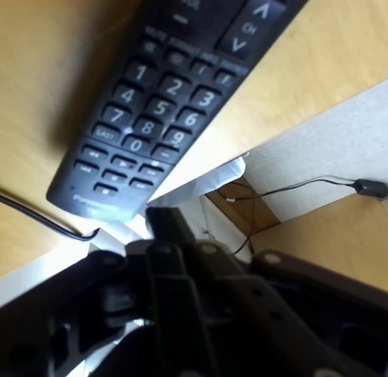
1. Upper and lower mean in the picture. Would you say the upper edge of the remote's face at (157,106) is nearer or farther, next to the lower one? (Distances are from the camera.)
Nearer.
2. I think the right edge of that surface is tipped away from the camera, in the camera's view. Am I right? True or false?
True.
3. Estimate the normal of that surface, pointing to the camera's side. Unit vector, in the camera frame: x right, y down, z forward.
[0.18, 0.74, -0.64]
